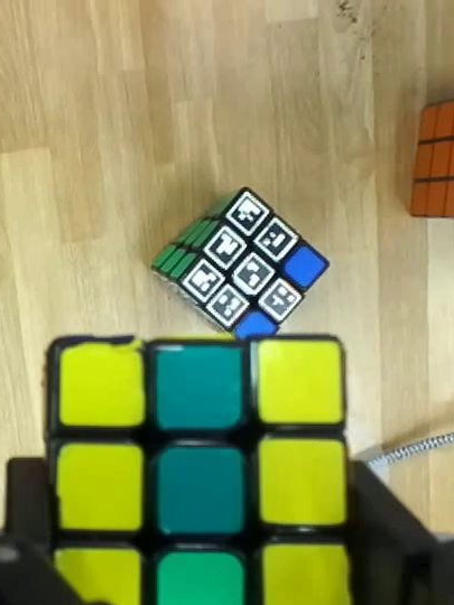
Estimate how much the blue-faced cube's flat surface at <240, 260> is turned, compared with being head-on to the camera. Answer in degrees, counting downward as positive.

0

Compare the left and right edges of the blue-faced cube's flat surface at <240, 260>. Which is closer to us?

the left edge

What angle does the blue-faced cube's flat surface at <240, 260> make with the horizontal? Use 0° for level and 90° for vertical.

5 degrees

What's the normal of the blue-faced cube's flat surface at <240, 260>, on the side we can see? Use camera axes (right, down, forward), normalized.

[0.29, 0.04, -0.96]

